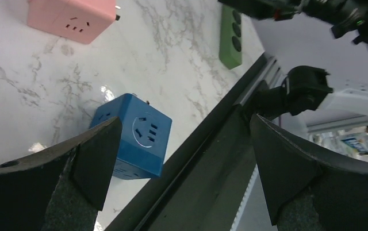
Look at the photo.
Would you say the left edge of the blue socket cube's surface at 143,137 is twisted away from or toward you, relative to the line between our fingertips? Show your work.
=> Normal (right, down, forward): (0.73, -0.22, -0.65)
Line between the fingertips: (1.00, 0.00, -0.02)
Result: toward
